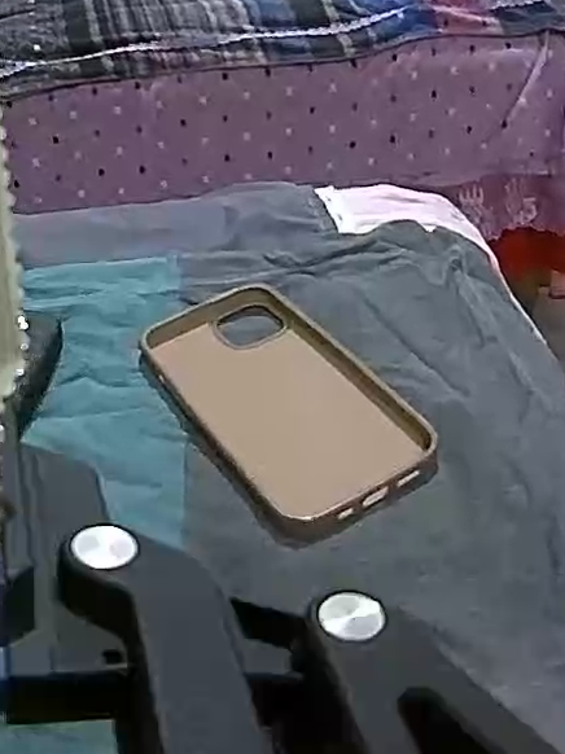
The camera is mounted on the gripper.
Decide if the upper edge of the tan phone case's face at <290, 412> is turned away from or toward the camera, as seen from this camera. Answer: Away from the camera
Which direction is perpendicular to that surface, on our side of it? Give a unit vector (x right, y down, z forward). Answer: [-0.04, -0.77, -0.63]
